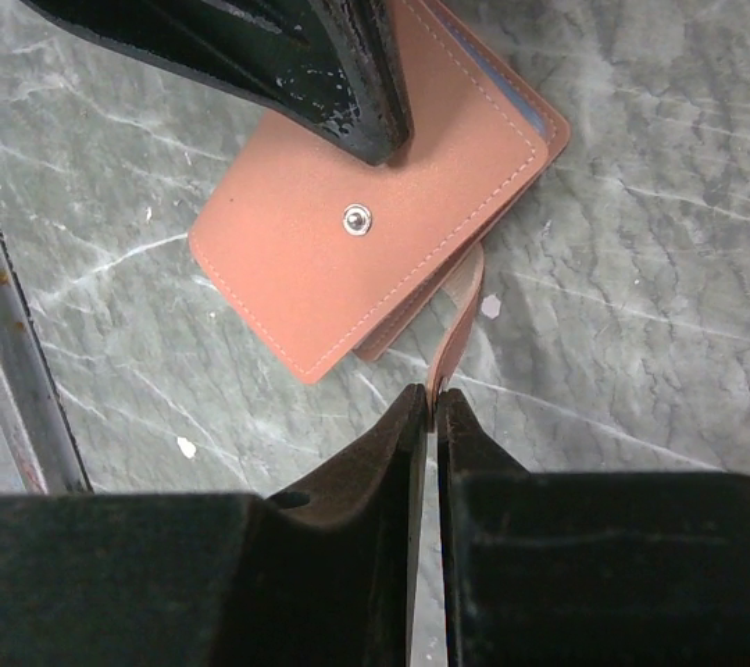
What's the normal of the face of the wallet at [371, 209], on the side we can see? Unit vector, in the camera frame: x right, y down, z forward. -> [-0.41, 0.25, -0.88]
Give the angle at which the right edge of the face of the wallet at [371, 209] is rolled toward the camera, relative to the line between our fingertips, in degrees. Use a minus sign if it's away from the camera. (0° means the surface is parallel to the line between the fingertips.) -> 16
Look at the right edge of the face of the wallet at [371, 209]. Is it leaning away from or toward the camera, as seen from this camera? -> Toward
